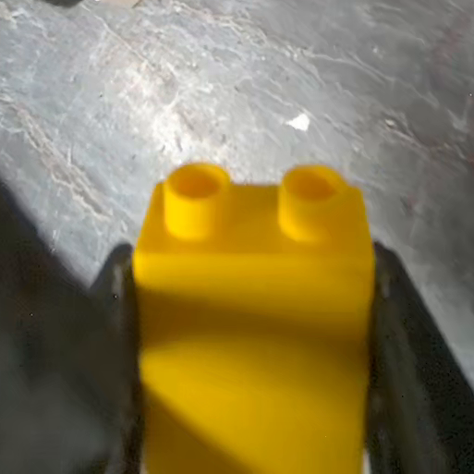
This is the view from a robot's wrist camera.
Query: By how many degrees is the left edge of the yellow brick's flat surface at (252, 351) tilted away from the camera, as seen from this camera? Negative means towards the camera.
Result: 5
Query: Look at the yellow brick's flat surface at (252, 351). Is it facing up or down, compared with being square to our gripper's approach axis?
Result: up
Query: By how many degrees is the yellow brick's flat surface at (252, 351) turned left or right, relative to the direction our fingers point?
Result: 3° left
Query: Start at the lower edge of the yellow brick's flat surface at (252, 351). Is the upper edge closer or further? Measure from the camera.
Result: closer
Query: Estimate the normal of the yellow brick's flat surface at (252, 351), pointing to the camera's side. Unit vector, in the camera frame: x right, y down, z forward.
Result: [-0.09, 0.59, -0.80]
